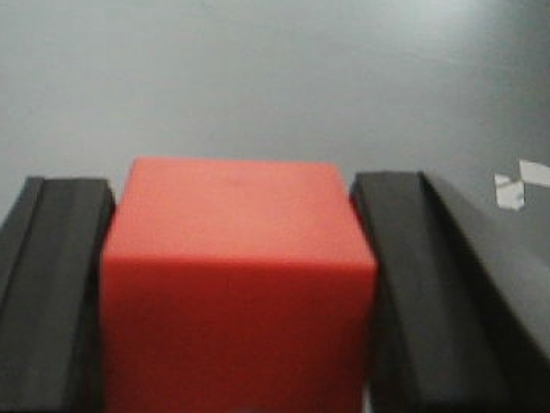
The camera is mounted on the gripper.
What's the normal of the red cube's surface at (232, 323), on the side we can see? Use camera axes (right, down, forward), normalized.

[0.08, 0.49, -0.87]

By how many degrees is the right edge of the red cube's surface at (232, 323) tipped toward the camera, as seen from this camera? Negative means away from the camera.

-2

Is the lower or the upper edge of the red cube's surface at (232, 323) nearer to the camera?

The upper edge.

